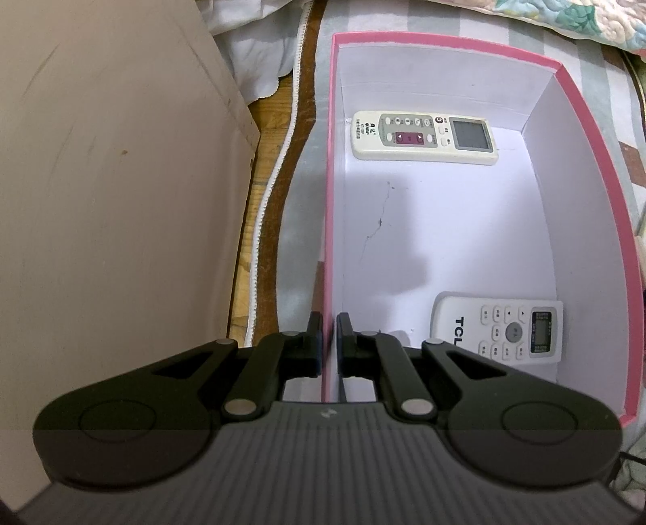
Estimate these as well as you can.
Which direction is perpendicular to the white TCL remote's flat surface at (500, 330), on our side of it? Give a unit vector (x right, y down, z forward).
x=-0.12, y=-0.23, z=-0.97
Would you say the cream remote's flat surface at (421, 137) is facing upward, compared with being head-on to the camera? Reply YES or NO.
YES
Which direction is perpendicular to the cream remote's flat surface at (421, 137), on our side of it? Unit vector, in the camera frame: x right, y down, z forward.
x=-0.11, y=-0.20, z=-0.97
